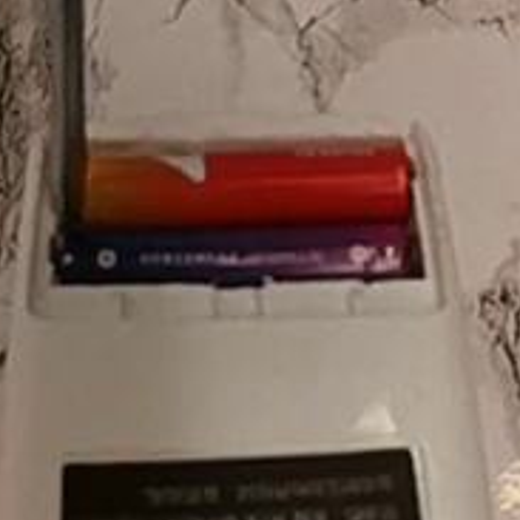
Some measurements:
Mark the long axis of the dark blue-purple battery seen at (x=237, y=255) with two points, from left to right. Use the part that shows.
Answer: (x=55, y=257) and (x=419, y=252)
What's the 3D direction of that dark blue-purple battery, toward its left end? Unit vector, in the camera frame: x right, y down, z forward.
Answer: [-1.00, 0.01, -0.05]
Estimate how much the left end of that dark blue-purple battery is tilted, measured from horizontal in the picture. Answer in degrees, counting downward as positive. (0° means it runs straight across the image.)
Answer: 1
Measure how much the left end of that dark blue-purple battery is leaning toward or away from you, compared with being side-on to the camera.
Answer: 2° toward
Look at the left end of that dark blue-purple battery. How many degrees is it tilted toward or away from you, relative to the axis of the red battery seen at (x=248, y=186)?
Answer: 1° away
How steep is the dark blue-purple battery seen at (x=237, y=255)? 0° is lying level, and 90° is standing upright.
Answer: 17°
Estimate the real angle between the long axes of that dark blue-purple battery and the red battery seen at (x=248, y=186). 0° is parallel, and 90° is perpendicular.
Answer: 1°
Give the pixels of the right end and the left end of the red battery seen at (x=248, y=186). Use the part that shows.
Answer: (x=411, y=181) and (x=85, y=190)
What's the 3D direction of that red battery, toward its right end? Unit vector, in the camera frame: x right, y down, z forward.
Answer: [1.00, -0.03, 0.06]
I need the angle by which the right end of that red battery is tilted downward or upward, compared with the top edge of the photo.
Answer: 2° up
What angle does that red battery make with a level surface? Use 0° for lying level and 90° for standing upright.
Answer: 17°
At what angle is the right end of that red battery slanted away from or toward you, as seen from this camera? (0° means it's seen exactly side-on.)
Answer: 3° away
